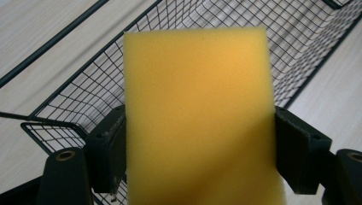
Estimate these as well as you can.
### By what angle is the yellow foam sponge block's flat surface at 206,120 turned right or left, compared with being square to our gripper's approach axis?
3 degrees right

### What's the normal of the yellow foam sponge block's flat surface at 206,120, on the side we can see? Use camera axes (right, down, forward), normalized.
[0.05, -0.04, -1.00]

